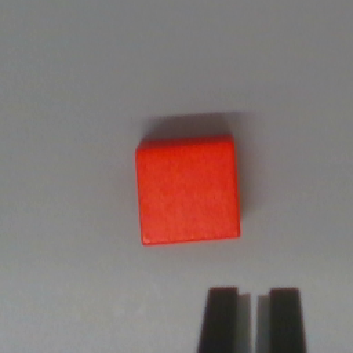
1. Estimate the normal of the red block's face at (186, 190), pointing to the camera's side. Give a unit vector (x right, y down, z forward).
[-0.05, 0.15, -0.99]
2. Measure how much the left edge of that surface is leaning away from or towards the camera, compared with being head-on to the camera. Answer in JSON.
{"direction": "away", "degrees": 2}
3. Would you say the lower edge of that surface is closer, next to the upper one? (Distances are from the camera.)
nope
